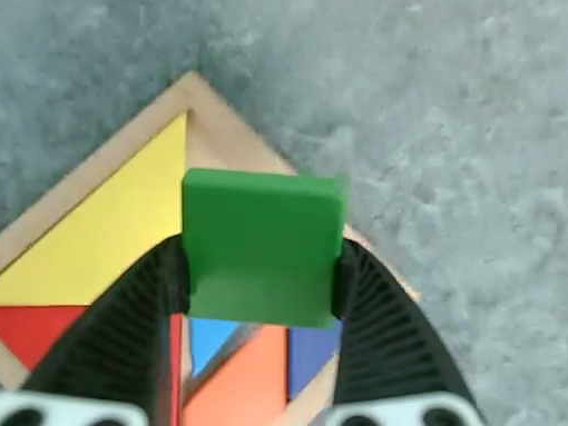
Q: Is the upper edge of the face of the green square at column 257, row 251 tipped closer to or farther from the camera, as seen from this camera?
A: closer to the camera
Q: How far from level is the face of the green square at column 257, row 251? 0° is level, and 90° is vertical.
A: 31 degrees
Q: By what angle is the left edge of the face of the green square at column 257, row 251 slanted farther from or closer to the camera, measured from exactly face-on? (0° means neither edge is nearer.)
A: farther from the camera by 8 degrees
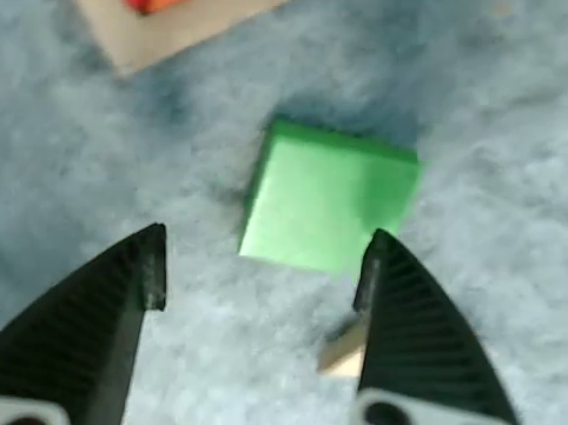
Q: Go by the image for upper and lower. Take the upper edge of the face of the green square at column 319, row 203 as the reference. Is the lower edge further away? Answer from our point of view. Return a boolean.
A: true
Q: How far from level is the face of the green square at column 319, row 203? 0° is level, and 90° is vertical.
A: 1 degree
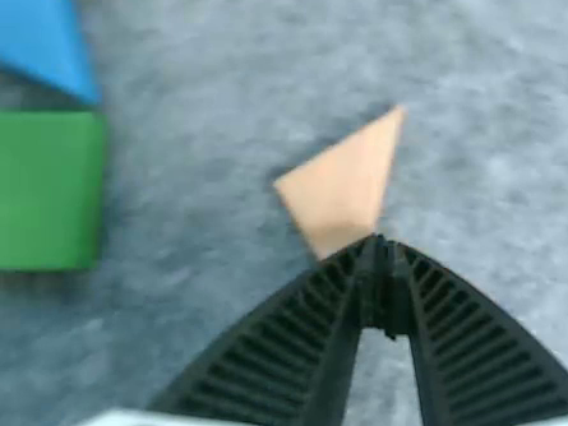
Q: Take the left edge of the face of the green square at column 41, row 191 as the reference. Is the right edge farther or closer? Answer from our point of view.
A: closer
